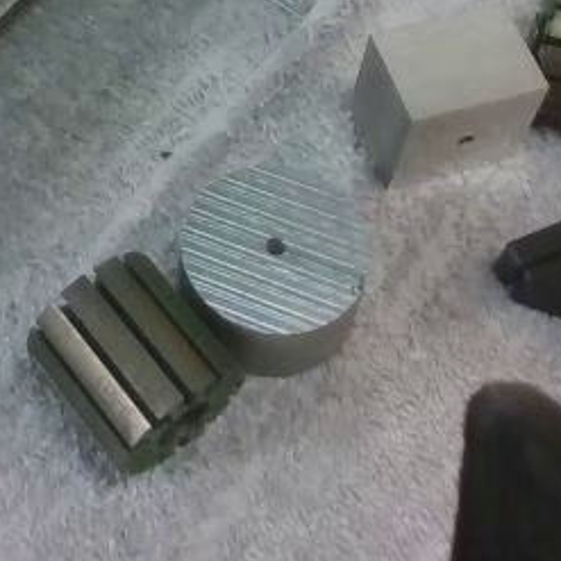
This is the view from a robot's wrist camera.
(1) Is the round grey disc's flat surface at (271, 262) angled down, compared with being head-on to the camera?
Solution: no
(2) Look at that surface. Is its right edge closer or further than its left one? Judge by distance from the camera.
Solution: further
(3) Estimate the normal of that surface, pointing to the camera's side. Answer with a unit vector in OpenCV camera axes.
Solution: x=0.14, y=-0.43, z=-0.89
